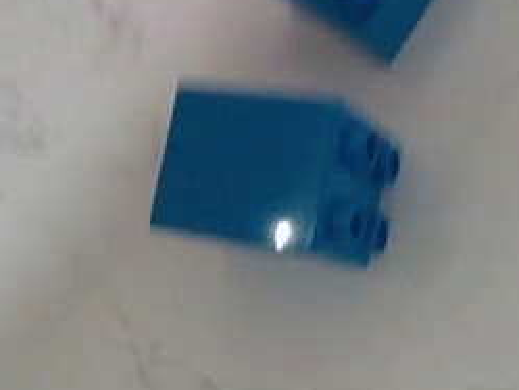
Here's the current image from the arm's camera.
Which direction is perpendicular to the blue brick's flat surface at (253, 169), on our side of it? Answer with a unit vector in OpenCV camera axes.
x=-0.45, y=-0.16, z=-0.88
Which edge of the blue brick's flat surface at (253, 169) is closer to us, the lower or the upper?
the lower edge
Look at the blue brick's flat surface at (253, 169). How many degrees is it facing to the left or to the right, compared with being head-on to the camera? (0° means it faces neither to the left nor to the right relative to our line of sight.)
27 deg to the left
